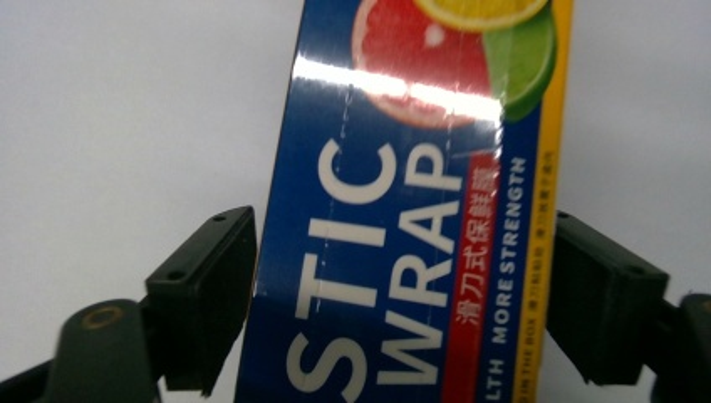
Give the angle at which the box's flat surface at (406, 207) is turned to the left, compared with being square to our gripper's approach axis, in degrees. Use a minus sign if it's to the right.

6

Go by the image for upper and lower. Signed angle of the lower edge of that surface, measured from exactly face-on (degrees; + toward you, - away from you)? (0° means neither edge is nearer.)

4

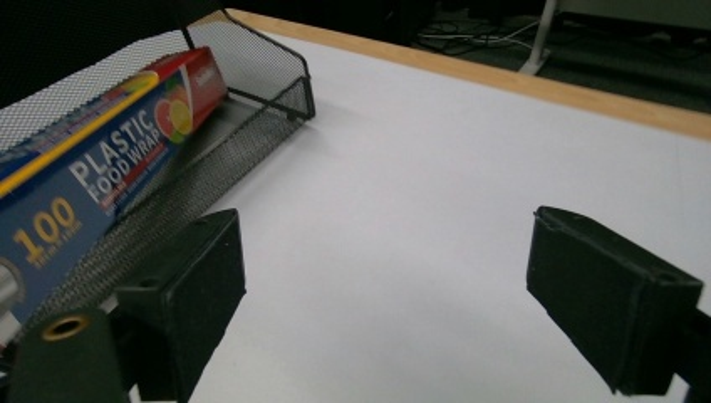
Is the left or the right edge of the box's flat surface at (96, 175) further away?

Right

